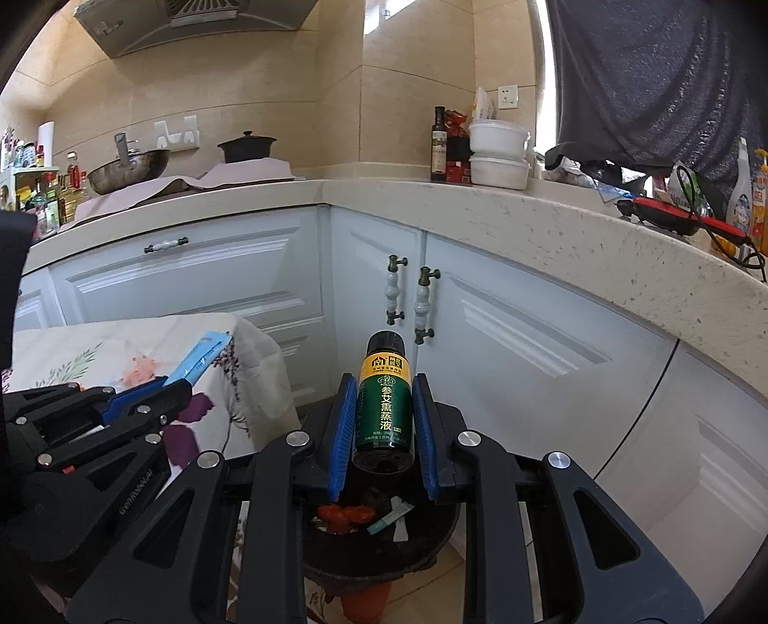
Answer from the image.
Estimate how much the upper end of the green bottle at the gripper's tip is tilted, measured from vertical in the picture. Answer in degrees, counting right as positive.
3
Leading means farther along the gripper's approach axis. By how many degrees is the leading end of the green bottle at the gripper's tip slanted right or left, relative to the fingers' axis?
3 deg right
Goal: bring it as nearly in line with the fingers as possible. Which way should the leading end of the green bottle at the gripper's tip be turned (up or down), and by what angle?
turn it 24 deg down
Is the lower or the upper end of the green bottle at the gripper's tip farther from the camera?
the upper end
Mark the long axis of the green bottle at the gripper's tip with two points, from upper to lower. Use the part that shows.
column 388, row 330 and column 380, row 473
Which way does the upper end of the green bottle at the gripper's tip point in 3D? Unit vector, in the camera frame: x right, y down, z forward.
(0.05, -0.64, 0.77)
